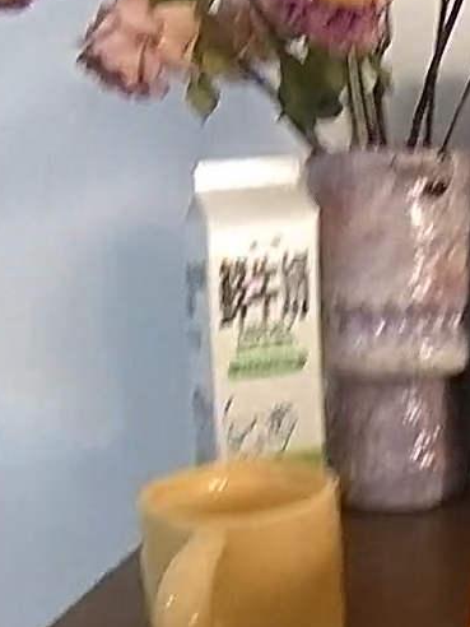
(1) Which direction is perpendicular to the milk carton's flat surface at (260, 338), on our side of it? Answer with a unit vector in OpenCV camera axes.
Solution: x=0.27, y=0.07, z=-0.96
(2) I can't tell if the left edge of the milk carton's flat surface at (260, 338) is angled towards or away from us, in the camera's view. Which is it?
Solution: towards
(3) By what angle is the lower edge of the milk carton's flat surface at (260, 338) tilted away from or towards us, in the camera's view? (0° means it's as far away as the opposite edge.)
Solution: 6° away
